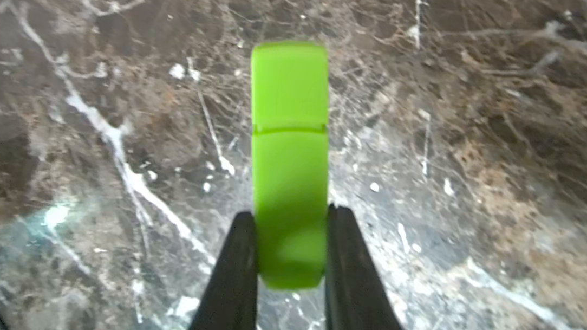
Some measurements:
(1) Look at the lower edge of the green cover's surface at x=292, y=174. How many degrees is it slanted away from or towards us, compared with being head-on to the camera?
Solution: 27° away from us
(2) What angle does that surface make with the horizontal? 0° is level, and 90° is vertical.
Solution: 28°
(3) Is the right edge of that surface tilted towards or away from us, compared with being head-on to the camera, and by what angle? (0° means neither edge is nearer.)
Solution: 1° away from us
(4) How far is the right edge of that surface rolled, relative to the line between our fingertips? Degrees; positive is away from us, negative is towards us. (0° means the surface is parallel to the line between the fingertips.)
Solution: 1
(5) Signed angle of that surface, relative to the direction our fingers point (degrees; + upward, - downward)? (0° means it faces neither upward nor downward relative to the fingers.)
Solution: 21
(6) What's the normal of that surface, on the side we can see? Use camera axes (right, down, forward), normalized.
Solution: x=0.01, y=0.44, z=-0.90
